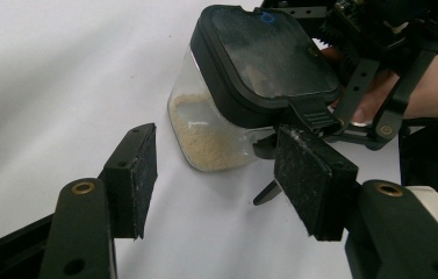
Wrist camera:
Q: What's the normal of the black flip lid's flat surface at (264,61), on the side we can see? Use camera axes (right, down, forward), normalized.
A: x=0.31, y=-0.48, z=-0.82
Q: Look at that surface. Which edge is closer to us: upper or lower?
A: Lower.
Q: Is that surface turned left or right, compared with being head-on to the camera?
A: Right.
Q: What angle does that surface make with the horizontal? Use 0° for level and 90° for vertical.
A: 5 degrees.
